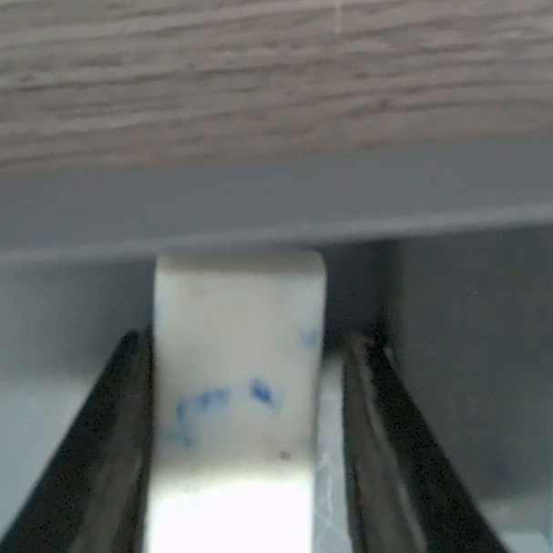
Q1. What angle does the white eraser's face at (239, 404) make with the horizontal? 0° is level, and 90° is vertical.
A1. 10°.

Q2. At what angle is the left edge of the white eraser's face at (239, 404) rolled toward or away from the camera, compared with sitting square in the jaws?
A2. 3° toward the camera.

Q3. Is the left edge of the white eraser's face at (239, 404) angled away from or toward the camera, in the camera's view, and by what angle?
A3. 0°.

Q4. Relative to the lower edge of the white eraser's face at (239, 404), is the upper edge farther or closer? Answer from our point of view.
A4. Closer.

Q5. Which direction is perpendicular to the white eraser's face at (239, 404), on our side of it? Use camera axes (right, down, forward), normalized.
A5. [0.05, 0.31, -0.95]

